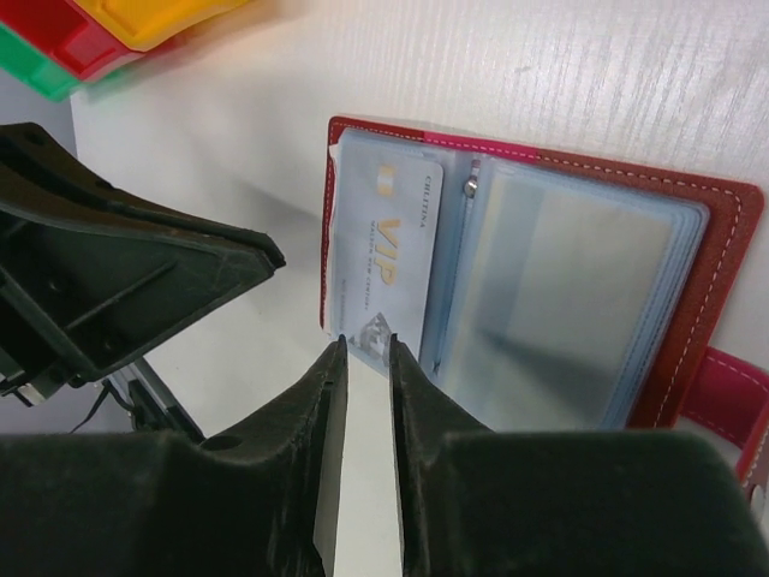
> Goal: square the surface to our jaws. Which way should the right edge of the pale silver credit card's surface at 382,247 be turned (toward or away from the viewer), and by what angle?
Turn it away from the viewer by 49 degrees
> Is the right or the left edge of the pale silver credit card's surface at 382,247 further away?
The left edge
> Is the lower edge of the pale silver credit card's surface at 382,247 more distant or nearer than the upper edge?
More distant
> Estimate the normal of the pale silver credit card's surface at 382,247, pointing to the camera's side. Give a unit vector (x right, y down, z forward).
x=-0.75, y=0.20, z=-0.63
